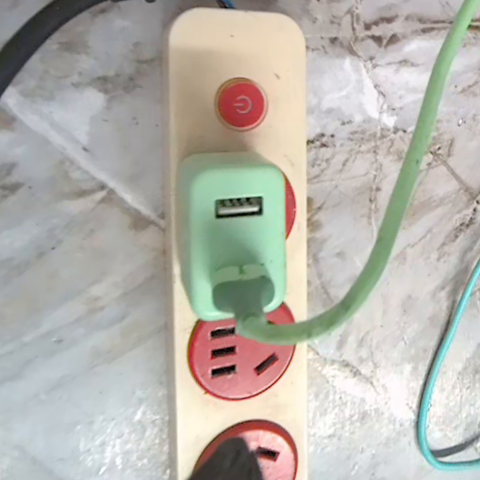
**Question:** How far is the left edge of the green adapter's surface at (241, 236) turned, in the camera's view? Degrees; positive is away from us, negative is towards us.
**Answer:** -6

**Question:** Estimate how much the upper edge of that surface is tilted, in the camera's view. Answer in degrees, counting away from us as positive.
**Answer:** -9

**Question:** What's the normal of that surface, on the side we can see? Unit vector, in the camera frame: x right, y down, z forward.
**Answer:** (0.10, 0.17, -0.98)

